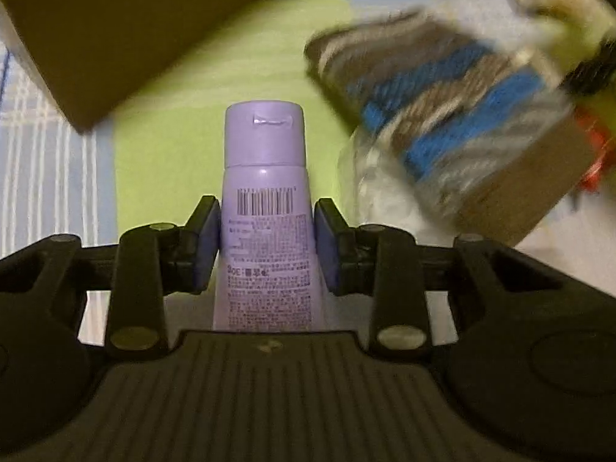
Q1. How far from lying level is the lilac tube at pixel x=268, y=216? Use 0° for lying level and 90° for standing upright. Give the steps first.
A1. Ends: lower x=272, y=331; upper x=263, y=101
Axis, upper to lower (right, down, forward): (0.07, 0.98, -0.18)
Up: (0.15, -0.24, -0.96)
Result: 3 degrees.

